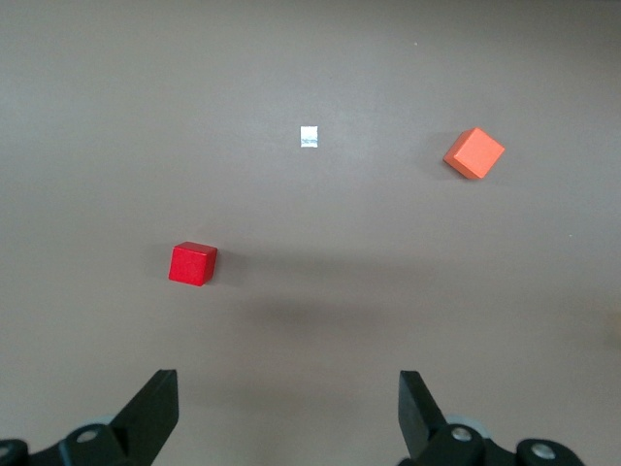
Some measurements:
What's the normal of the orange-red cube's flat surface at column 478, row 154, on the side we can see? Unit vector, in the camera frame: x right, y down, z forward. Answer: [-0.08, 0.21, -0.97]
